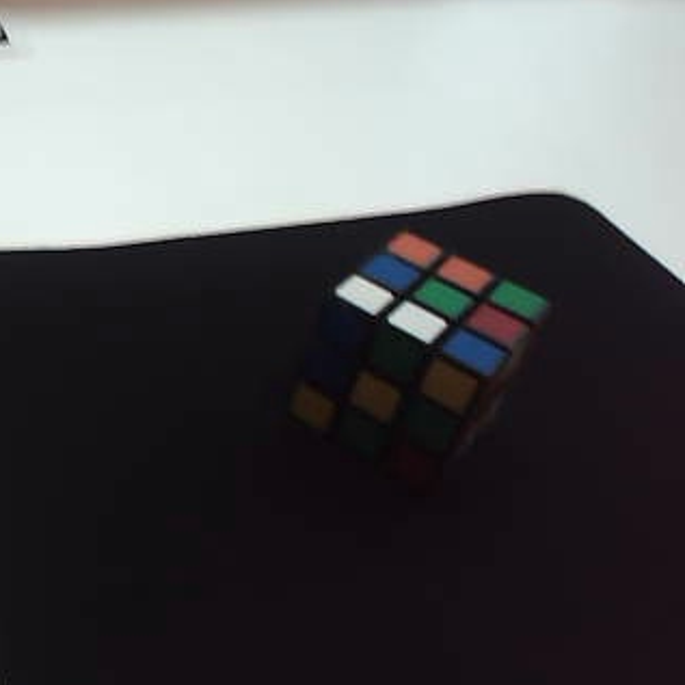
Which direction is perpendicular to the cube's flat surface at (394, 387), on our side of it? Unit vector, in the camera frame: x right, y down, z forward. x=-0.44, y=0.45, z=-0.77
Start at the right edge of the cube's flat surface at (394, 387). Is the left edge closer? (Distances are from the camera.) No
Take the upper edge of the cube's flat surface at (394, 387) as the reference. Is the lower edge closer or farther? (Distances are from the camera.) Farther
